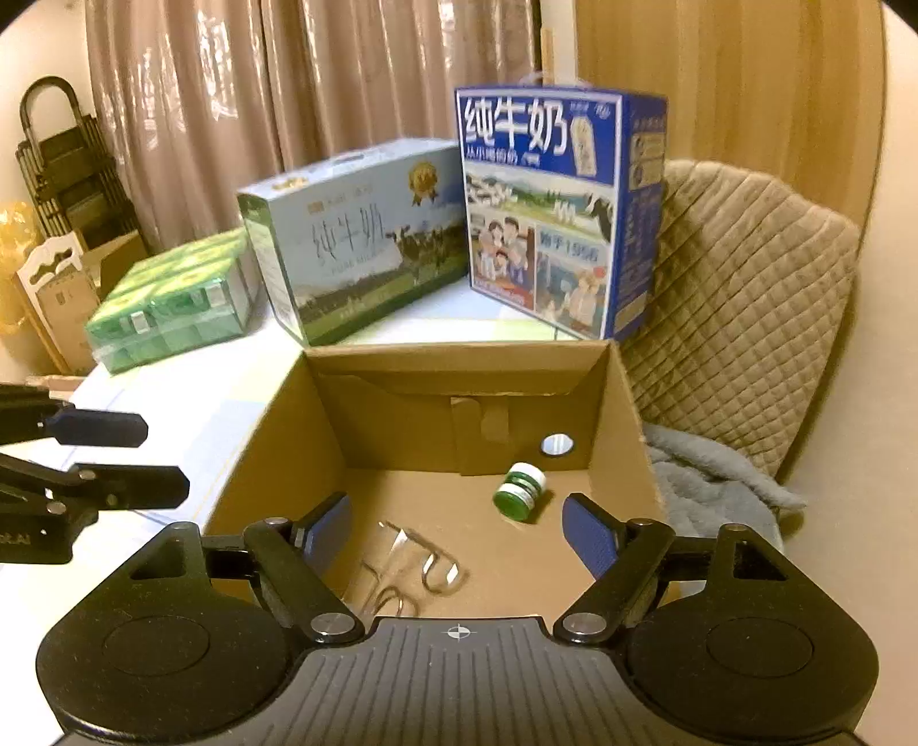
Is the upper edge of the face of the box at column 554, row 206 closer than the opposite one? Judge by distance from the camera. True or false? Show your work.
Normal (right, down, forward): (-0.74, 0.47, -0.49)
Result: true

